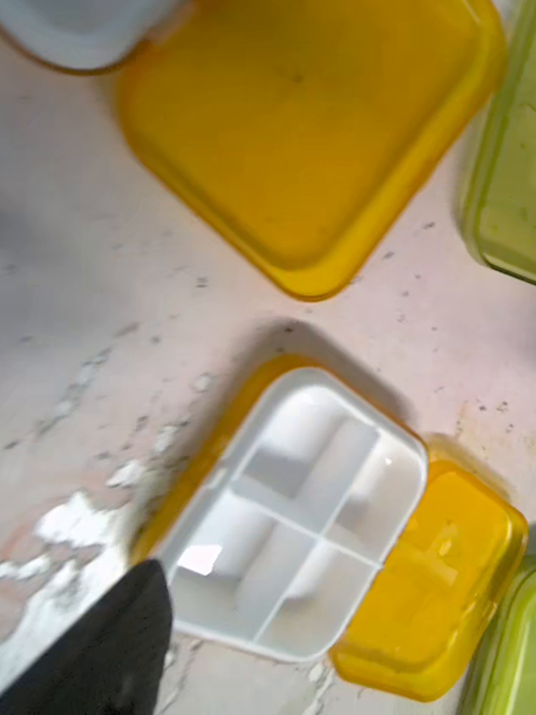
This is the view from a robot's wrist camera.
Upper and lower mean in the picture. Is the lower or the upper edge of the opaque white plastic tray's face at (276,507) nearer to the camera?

the upper edge

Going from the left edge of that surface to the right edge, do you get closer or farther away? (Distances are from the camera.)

farther away

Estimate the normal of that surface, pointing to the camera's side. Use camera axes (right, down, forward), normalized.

x=0.38, y=0.34, z=-0.86

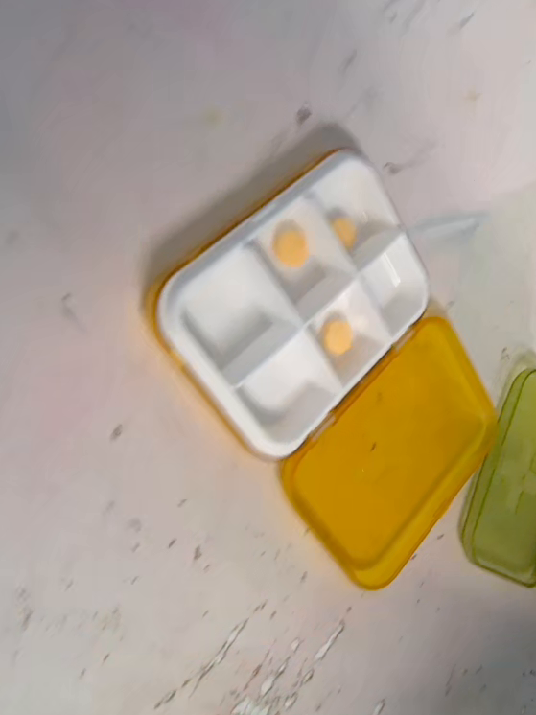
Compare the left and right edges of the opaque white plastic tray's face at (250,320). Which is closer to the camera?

the left edge

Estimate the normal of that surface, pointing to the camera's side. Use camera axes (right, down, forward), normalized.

x=0.46, y=0.16, z=-0.87

